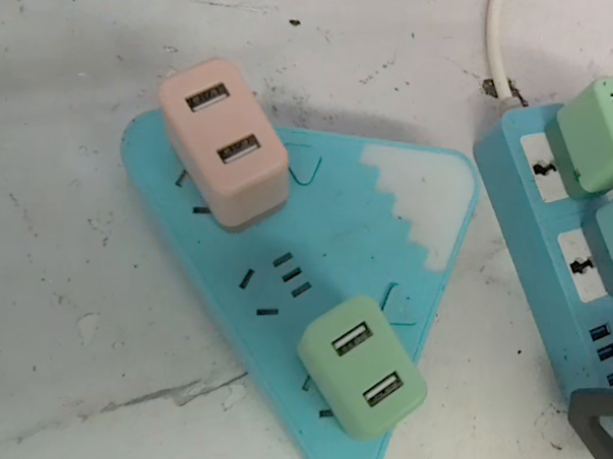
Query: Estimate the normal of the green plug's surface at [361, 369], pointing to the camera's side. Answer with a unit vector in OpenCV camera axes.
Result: x=0.05, y=-0.26, z=-0.97
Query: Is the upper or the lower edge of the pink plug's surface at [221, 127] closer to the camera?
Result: Lower.
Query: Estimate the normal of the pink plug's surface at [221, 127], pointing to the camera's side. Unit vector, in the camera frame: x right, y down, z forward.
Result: x=0.07, y=-0.29, z=-0.95
